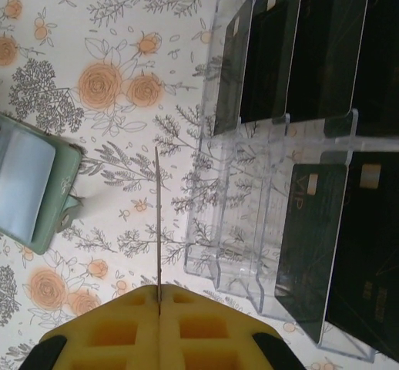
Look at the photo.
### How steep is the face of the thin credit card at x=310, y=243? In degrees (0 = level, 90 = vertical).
78 deg

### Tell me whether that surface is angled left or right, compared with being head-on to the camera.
left

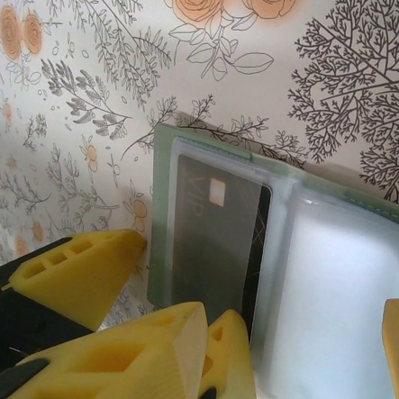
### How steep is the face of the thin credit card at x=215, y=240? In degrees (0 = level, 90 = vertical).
1 deg

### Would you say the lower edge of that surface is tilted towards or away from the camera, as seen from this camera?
away from the camera

